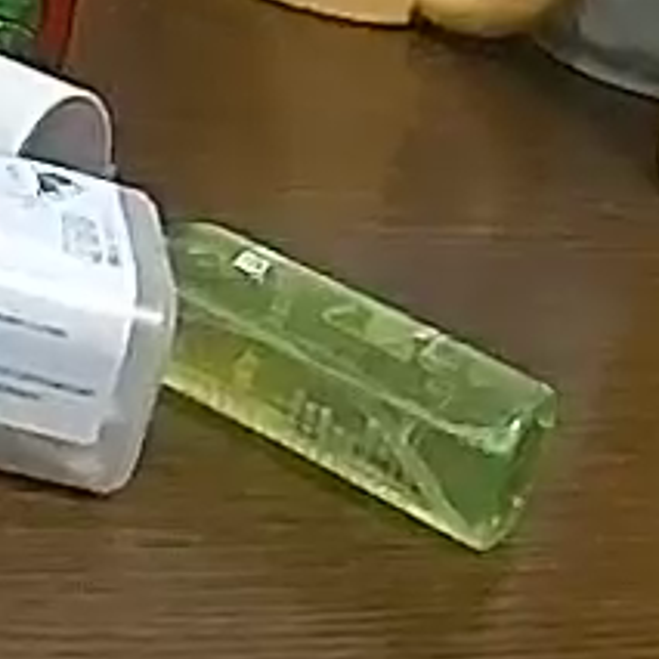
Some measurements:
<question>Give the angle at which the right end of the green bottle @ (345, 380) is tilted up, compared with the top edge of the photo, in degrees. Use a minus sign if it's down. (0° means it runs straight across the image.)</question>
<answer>-28</answer>
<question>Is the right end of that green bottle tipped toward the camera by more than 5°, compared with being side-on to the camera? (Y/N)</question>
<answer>Y</answer>
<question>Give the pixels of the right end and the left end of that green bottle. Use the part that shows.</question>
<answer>(539, 484) and (148, 279)</answer>
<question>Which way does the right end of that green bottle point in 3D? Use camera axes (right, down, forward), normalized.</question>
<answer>x=0.86, y=0.41, z=-0.30</answer>
